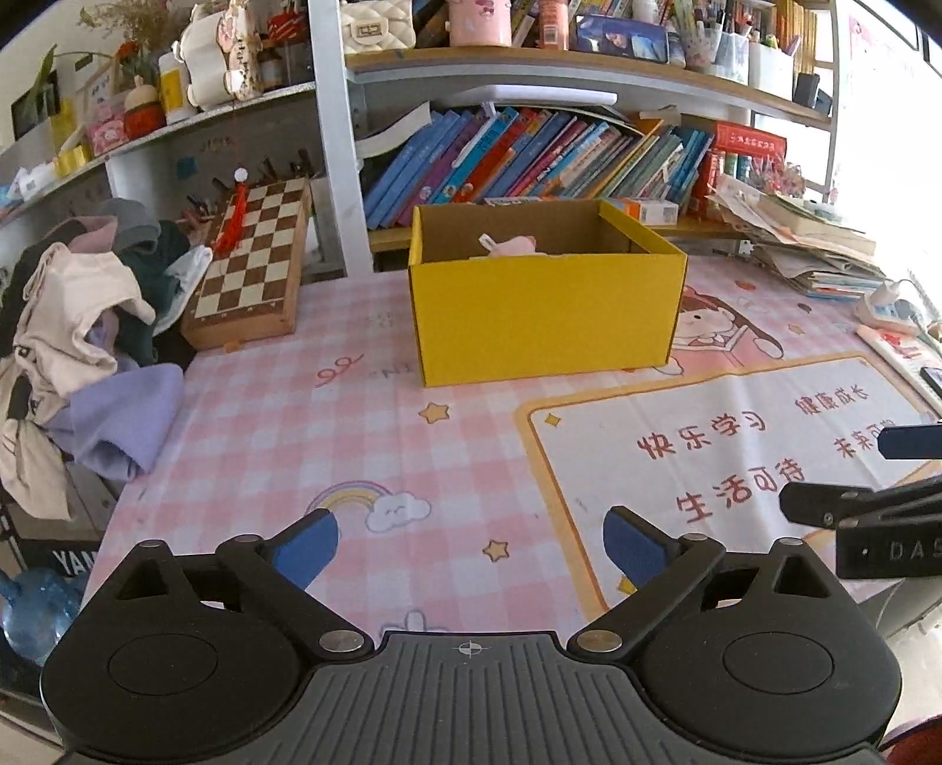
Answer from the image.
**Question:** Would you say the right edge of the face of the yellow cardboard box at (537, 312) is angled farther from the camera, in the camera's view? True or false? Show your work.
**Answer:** Normal (right, down, forward): x=0.10, y=0.60, z=-0.79
Result: true

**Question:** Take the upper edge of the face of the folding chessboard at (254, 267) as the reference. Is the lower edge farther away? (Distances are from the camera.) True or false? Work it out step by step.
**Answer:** Normal (right, down, forward): x=0.02, y=-0.48, z=-0.88
Result: false

